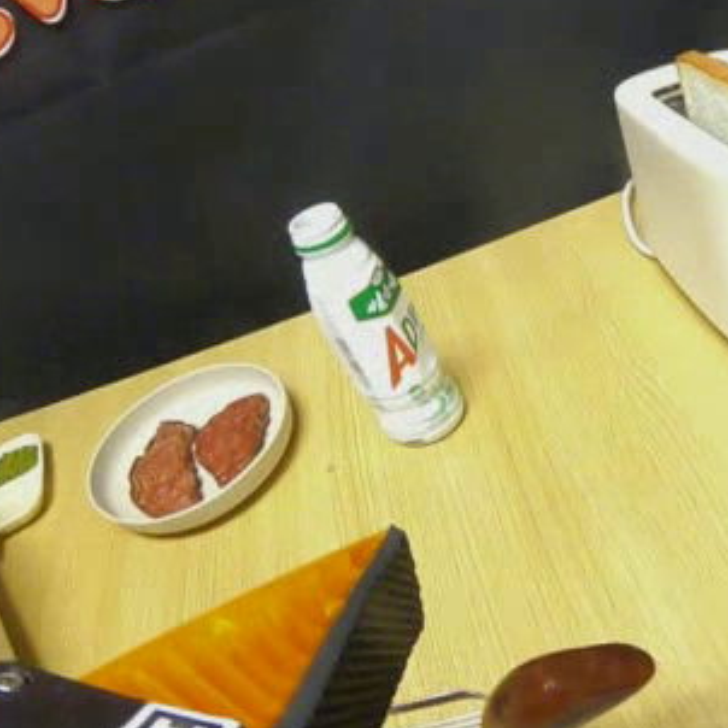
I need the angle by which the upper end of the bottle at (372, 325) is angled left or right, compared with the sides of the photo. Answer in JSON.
{"direction": "left", "degrees": 30}
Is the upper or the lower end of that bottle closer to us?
Upper
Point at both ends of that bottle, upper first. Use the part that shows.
(307, 208) and (442, 438)
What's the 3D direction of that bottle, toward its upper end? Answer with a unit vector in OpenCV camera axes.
x=-0.43, y=-0.79, z=-0.43
